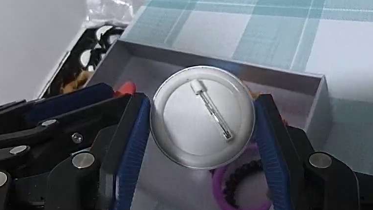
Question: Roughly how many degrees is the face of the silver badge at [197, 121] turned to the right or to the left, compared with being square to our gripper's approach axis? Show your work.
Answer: Normal (right, down, forward): x=-0.12, y=-0.19, z=-0.97
Fingers: x=0.05, y=-0.51, z=0.86
Result: left by 6°

